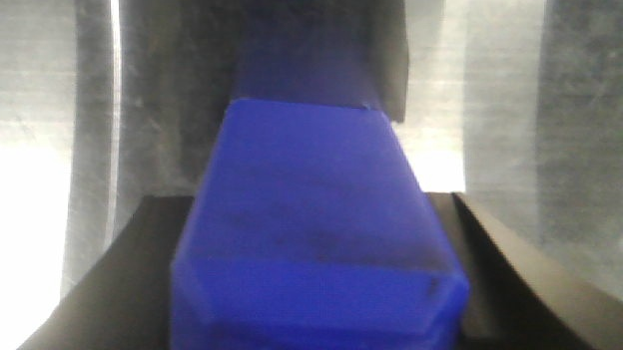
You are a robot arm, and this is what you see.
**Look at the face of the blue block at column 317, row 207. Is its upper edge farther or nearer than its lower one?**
Farther.

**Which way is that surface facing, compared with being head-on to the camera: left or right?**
Right.

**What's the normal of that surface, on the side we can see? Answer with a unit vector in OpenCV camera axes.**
[0.07, -0.90, -0.43]

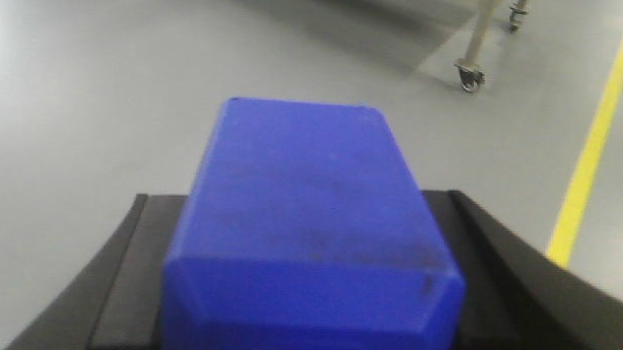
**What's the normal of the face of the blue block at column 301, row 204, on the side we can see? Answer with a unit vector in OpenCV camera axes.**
[0.07, -0.84, -0.54]

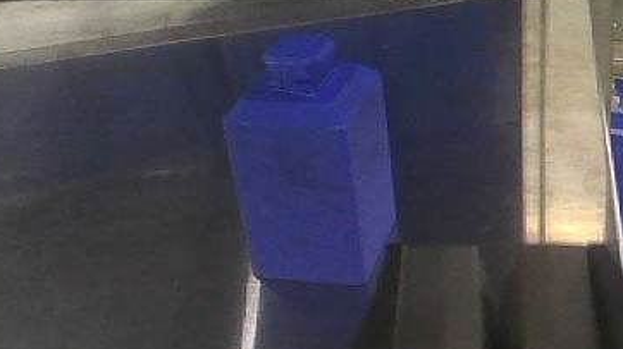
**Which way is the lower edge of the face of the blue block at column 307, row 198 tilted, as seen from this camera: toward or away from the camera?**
Away from the camera.

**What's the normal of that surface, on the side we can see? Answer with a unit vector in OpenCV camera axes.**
[-0.32, 0.54, -0.78]

